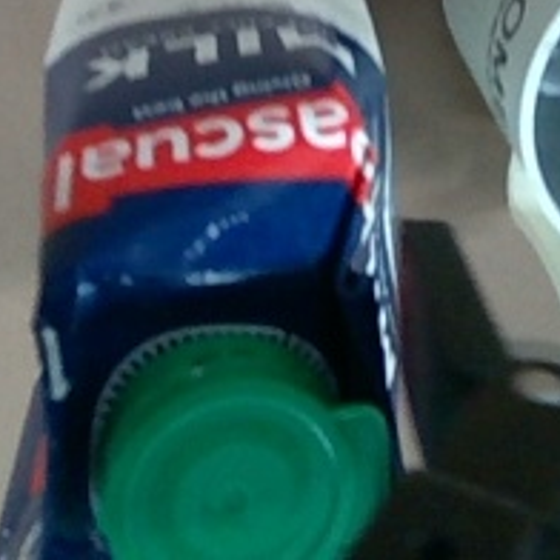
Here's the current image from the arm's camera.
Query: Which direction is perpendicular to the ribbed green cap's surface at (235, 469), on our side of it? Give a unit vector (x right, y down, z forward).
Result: x=0.10, y=0.44, z=-0.90
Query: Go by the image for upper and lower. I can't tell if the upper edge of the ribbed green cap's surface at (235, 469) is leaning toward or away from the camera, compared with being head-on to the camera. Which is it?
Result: Toward the camera
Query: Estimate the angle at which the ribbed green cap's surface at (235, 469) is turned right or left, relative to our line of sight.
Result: 4 degrees right
